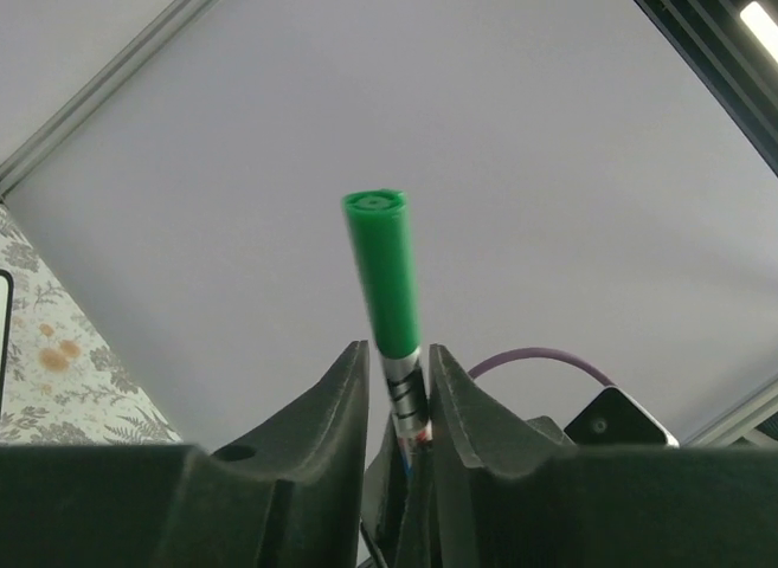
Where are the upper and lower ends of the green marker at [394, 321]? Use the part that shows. [369, 191] and [420, 456]
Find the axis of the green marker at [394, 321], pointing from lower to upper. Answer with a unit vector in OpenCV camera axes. (-0.14, -0.73, -0.67)
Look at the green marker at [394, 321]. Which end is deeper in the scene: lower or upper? Lower.
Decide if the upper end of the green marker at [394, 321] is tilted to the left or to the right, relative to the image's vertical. Left.
